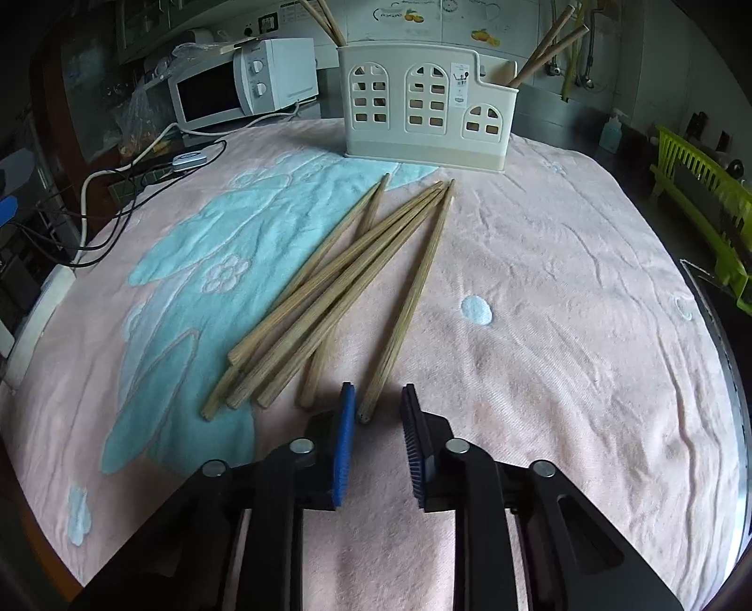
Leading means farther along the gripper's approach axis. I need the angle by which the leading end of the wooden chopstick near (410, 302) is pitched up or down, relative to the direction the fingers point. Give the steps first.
Ends: upper (455, 181); lower (361, 422)
Axis, lower to upper (right, down, forward): (0.35, -0.73, 0.59)
Fingers: (-0.01, -0.21, 0.98)
Result: 39° up
